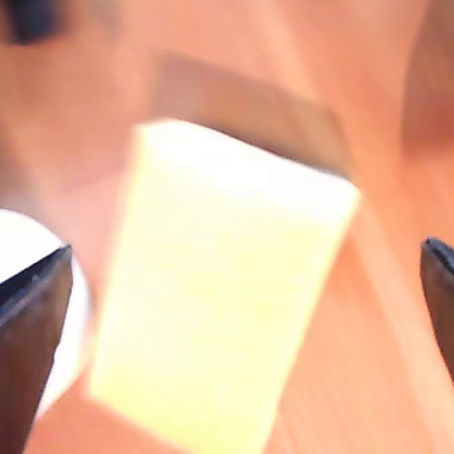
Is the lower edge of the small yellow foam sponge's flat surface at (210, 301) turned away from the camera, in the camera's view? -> Yes
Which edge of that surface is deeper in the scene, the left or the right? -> Left
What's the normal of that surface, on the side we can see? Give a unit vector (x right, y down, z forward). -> (-0.43, 0.39, -0.81)
